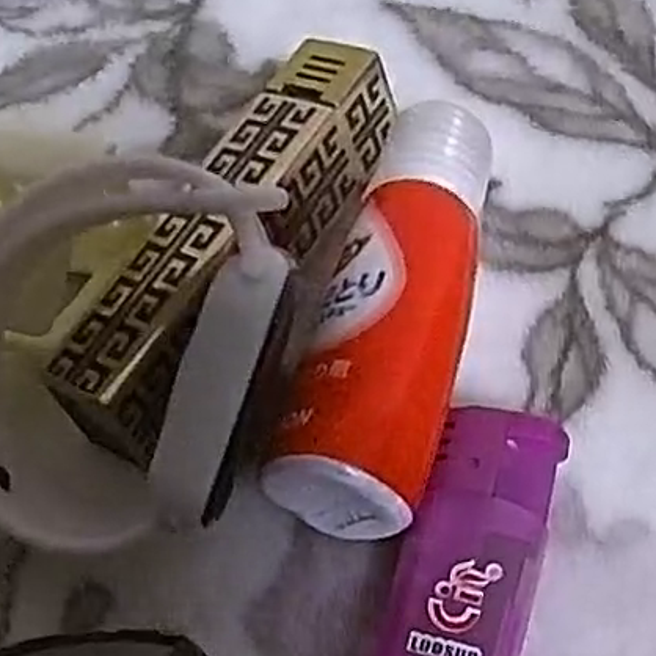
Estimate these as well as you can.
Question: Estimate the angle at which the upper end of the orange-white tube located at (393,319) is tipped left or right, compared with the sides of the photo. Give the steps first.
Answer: Ends: upper (454,103); lower (323,534)
Result: 17 degrees right.

